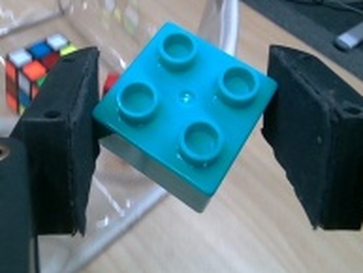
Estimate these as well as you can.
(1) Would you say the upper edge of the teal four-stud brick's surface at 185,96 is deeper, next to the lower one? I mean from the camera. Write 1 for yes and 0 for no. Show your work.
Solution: Normal (right, down, forward): x=0.10, y=-0.30, z=-0.95
Result: 1
